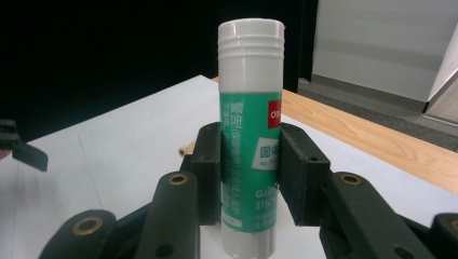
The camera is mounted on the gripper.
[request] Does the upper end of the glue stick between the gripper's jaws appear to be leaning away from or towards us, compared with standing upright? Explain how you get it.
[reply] Ends: upper x=247, y=18; lower x=252, y=258
Axis, lower to upper (right, down, forward): (-0.04, -0.98, -0.17)
Up: (-0.13, -0.81, -0.58)
Result: Away
